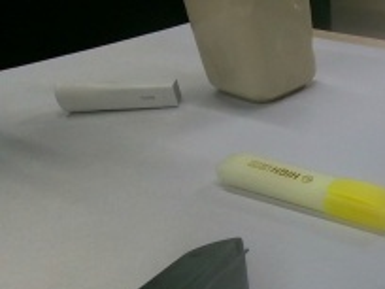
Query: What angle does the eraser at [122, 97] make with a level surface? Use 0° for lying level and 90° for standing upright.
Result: 2 deg
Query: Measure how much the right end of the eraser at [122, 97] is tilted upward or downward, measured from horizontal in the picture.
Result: Up by 2 deg
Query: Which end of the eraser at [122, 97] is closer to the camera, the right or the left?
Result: Right
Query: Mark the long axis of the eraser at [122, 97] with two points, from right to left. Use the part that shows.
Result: [179, 95] and [56, 99]
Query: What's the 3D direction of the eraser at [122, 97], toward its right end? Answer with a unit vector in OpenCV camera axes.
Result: x=0.95, y=-0.09, z=-0.30
